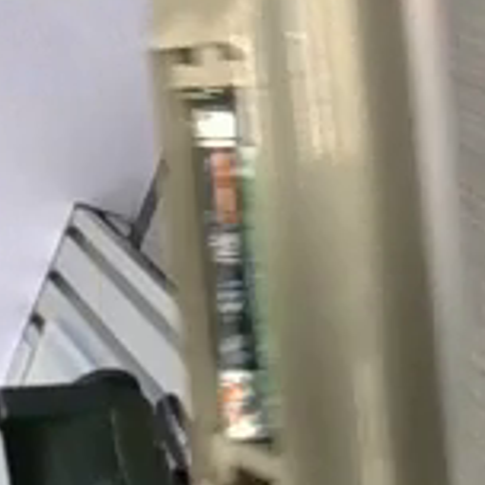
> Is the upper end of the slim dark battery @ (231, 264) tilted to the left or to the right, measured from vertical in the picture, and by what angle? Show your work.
Ends: upper (218, 89); lower (244, 443)
Result: Left by 4°.
